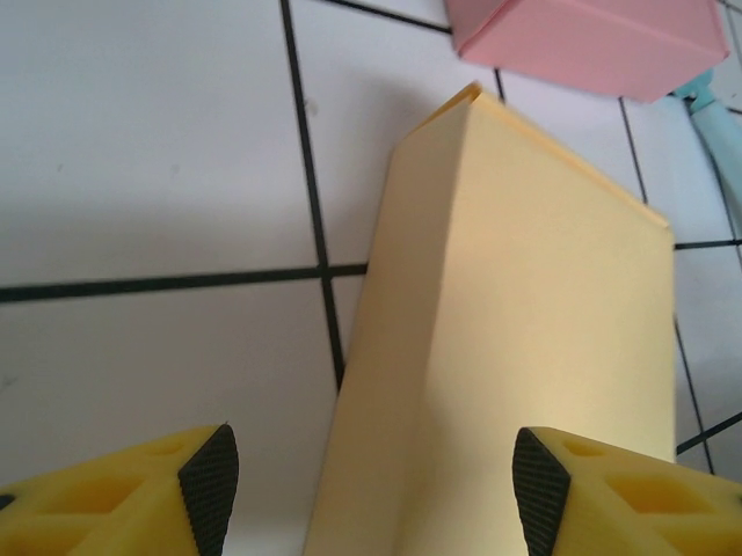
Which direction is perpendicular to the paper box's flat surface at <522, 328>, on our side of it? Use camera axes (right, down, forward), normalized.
(0.49, -0.18, -0.85)
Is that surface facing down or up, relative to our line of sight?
up
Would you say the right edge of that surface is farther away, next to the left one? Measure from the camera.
yep
